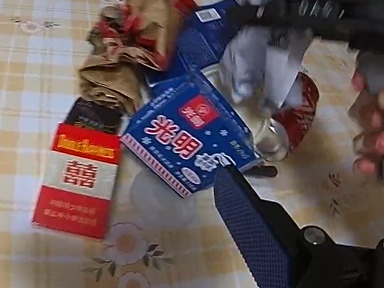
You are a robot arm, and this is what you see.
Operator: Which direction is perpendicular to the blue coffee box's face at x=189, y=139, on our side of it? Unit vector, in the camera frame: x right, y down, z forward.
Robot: x=-0.13, y=0.57, z=-0.81
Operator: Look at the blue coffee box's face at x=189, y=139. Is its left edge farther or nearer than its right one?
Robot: farther
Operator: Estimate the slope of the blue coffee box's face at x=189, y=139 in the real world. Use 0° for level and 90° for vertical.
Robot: 78 degrees
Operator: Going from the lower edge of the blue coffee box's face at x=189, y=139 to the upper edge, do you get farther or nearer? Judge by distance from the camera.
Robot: nearer
